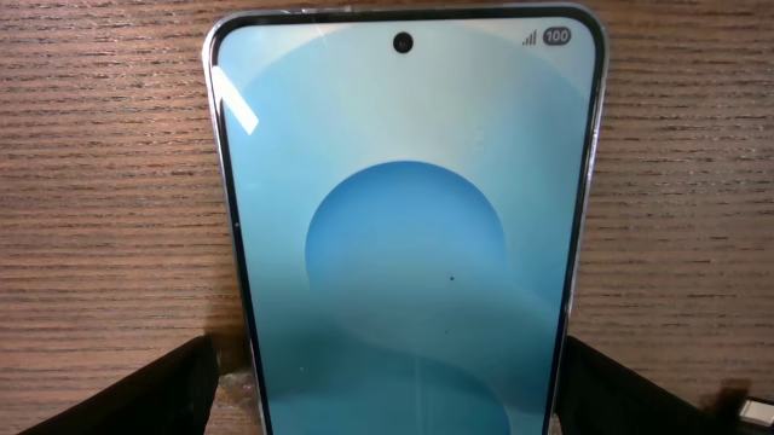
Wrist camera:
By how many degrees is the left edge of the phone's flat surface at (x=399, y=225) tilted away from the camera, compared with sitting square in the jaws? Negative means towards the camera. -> -1
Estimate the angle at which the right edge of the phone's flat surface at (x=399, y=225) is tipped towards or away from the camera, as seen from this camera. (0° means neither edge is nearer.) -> 2° away
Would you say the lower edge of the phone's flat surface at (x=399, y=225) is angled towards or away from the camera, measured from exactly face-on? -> Away
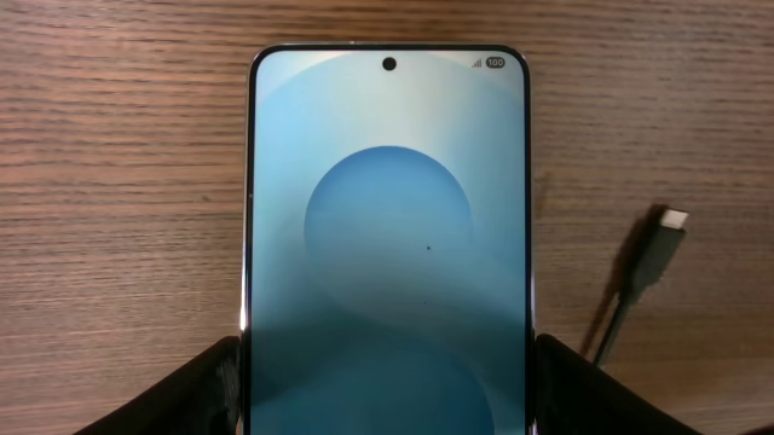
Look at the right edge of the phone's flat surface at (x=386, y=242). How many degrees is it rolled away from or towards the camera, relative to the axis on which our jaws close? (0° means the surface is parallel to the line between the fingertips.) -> 2° away
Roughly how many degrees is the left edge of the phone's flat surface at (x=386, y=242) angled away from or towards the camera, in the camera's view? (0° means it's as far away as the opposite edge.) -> 2° towards
